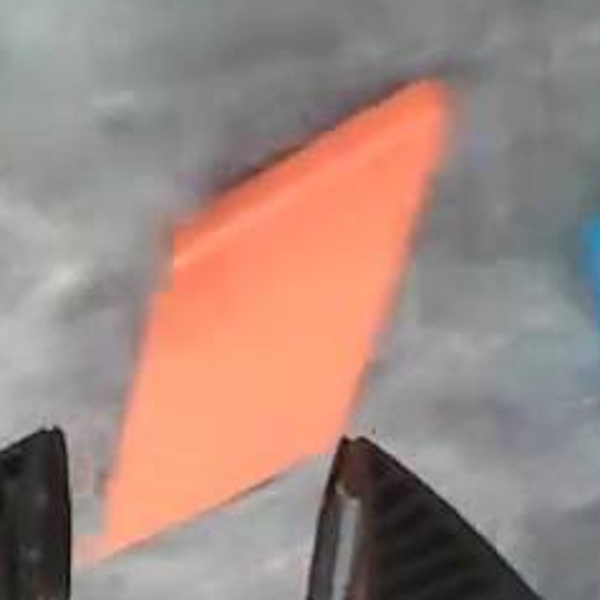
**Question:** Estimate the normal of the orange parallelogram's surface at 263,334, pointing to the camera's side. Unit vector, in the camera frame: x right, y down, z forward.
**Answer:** (0.09, 0.60, -0.80)

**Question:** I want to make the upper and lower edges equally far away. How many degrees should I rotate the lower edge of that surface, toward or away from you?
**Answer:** Turn it toward me by 39 degrees

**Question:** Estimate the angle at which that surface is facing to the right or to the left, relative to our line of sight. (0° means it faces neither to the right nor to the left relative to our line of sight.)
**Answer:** To the right by 5 degrees

